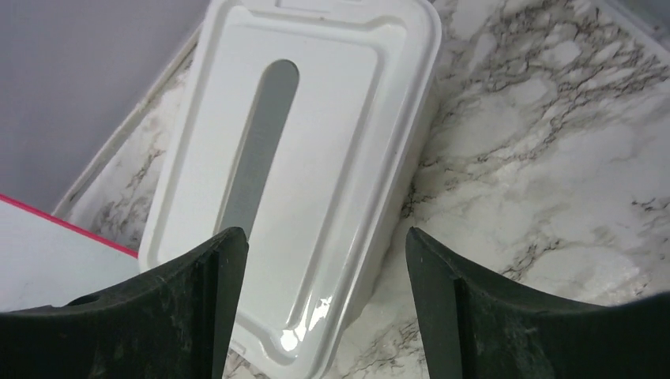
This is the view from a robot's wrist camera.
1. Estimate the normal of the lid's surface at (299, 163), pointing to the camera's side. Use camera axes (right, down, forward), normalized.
(-0.45, -0.08, -0.89)
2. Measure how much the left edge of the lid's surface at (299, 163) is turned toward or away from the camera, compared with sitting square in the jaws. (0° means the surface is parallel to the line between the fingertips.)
26° away from the camera
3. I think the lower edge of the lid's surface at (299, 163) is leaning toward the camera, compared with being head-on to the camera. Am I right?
Yes
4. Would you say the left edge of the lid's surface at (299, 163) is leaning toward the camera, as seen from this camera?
No
